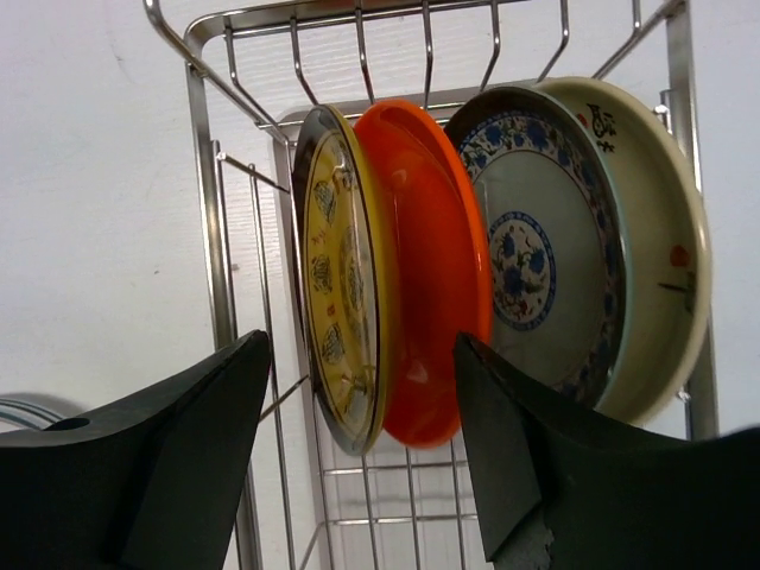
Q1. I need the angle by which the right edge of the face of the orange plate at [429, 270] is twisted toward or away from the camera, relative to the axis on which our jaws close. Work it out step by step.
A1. Normal (right, down, forward): x=-0.80, y=0.11, z=-0.59
Line between the fingertips: x=1.00, y=0.01, z=0.00
Result: 53 deg toward the camera.

